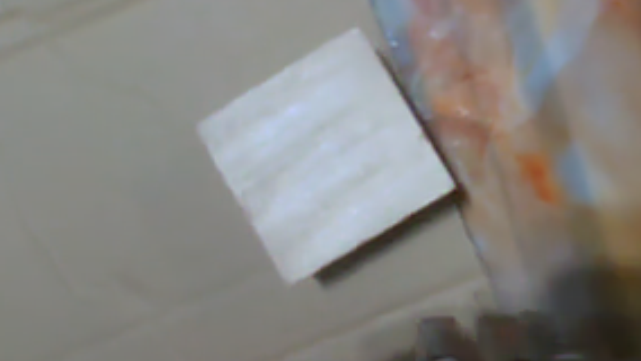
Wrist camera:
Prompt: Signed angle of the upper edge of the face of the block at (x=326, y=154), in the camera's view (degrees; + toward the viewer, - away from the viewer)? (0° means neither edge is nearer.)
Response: 3

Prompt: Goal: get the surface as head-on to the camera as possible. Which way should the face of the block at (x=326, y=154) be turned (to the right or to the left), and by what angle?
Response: Turn it 4 degrees to the right.

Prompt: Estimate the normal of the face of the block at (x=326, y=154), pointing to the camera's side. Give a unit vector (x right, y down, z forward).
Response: [-0.08, 0.07, -0.99]

